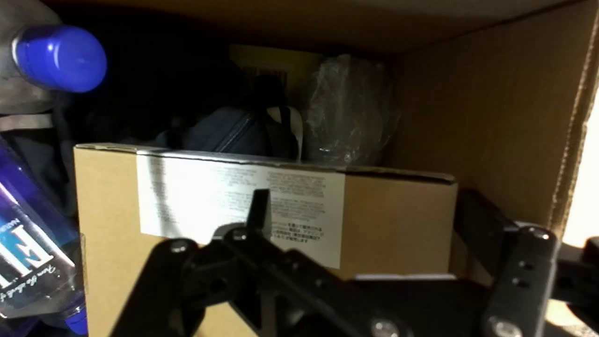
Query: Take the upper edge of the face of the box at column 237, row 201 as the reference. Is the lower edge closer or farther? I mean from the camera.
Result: Farther.
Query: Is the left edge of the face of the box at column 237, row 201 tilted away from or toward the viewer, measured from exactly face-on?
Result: Away.
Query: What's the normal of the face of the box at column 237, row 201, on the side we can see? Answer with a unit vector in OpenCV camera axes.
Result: (-0.24, 0.20, -0.95)
